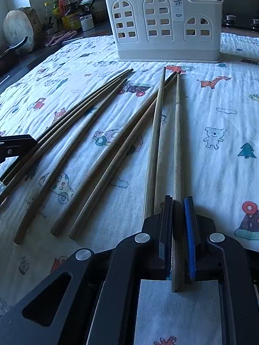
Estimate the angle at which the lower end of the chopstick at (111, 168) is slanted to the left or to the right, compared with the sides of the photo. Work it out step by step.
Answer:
Ends: lower (71, 238); upper (157, 100)
Result: 32 degrees left
